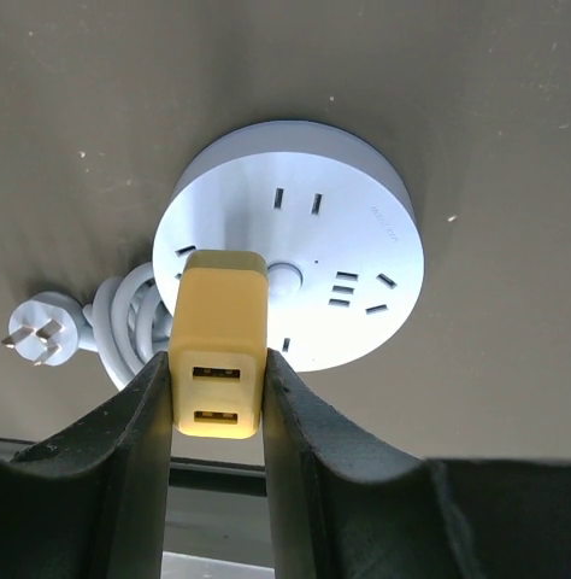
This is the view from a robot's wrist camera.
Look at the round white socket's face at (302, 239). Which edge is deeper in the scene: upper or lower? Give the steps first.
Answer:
Normal (right, down, forward): (-0.06, 0.61, -0.79)
Result: lower
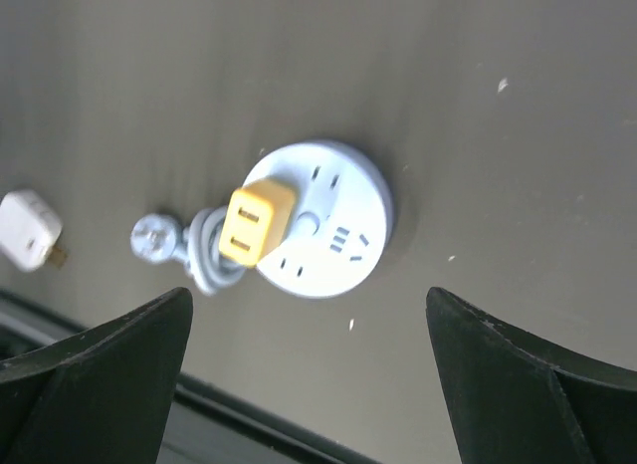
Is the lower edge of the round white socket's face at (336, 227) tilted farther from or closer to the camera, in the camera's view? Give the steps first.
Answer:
Normal (right, down, forward): (-0.29, 0.27, -0.92)
Result: farther
